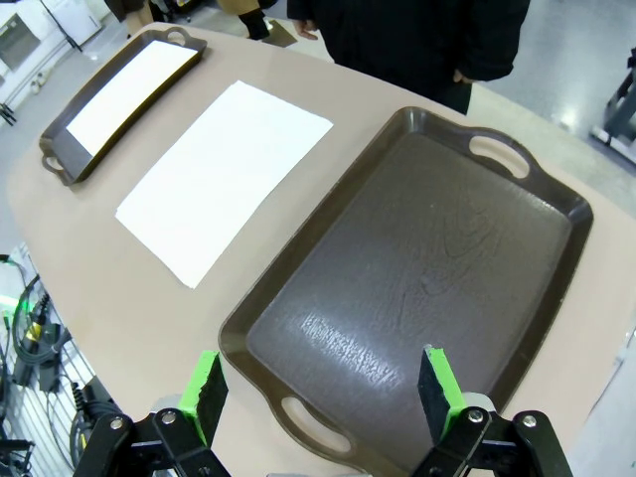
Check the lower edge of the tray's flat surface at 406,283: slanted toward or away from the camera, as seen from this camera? toward
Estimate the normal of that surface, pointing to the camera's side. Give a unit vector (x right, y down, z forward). x=-0.19, y=-0.41, z=-0.89
